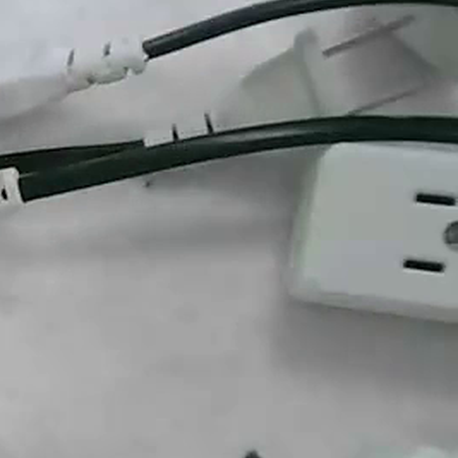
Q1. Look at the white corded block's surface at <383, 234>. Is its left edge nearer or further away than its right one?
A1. Nearer.

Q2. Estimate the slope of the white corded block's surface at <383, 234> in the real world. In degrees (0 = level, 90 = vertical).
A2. 2 deg.

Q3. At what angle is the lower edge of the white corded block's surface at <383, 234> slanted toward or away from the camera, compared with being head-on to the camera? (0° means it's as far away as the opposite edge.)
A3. Toward by 7 deg.

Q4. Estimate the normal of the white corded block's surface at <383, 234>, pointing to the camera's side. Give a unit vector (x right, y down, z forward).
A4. [0.09, -0.13, -0.99]

